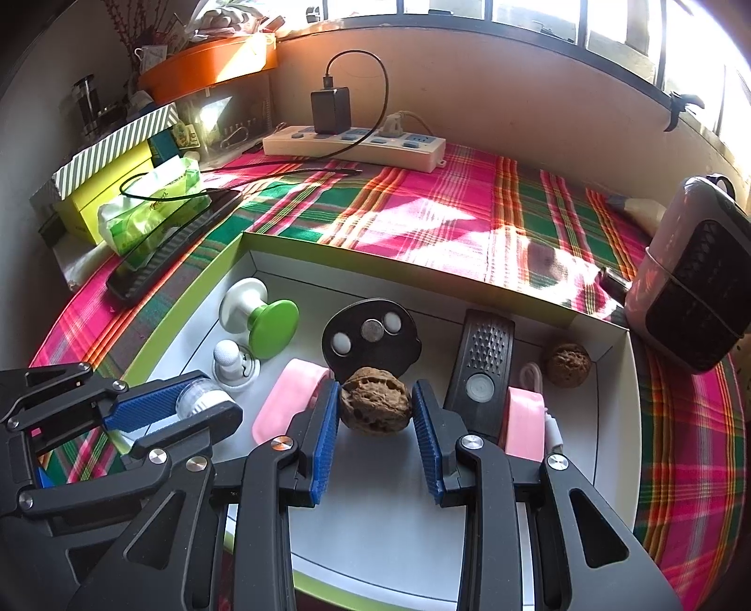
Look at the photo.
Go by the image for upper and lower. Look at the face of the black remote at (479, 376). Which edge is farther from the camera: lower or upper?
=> the upper edge
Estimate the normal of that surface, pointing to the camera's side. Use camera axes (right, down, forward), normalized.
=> (-0.03, -0.63, -0.77)
